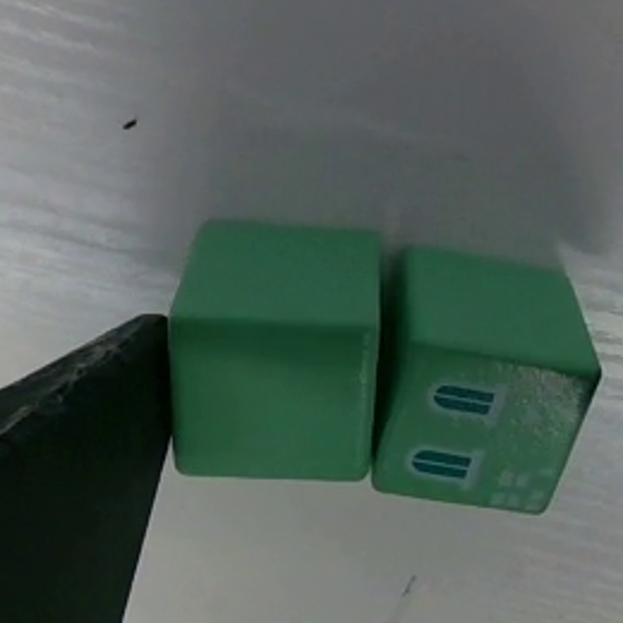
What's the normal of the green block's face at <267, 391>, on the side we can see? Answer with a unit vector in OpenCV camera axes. x=-0.06, y=0.50, z=-0.87
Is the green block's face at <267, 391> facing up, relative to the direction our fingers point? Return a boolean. True
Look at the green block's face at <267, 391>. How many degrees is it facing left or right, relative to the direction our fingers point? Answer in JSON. {"direction": "right", "degrees": 4}
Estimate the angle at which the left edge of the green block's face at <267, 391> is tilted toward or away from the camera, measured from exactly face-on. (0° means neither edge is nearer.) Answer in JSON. {"direction": "away", "degrees": 7}
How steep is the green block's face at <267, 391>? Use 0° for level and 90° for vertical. 2 degrees
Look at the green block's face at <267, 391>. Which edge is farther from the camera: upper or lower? Lower
